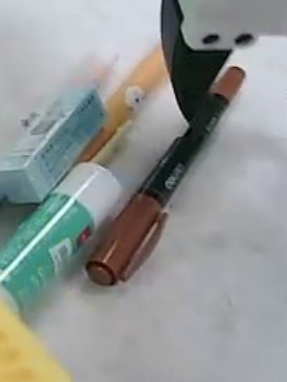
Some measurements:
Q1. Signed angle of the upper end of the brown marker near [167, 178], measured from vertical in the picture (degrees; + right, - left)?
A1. 32

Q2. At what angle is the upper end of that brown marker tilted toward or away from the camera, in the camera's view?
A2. 46° away

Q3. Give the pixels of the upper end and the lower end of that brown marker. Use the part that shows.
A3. [237, 67] and [100, 285]

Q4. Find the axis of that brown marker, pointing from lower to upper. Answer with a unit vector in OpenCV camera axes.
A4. x=0.38, y=-0.62, z=0.68

